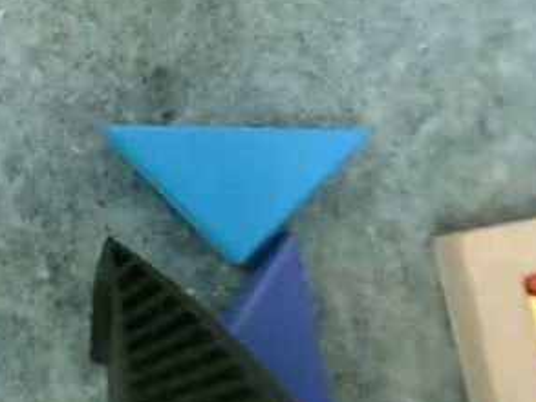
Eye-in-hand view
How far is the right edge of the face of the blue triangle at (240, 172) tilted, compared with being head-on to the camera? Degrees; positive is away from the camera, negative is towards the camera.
16
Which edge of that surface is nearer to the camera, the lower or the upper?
lower
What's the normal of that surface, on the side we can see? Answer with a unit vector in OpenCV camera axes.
[0.30, -0.11, -0.95]
